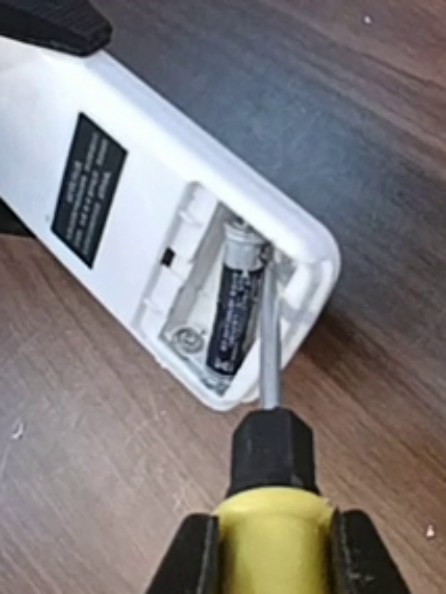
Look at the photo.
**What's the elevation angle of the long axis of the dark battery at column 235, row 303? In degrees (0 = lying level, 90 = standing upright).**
40°

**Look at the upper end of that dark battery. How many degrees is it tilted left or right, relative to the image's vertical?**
right by 11°

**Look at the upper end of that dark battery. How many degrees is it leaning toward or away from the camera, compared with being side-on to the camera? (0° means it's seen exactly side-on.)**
toward the camera by 34°

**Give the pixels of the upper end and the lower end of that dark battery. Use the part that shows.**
column 250, row 223 and column 221, row 382

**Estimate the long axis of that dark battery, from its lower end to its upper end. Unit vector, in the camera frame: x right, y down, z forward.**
[0.14, -0.83, -0.54]

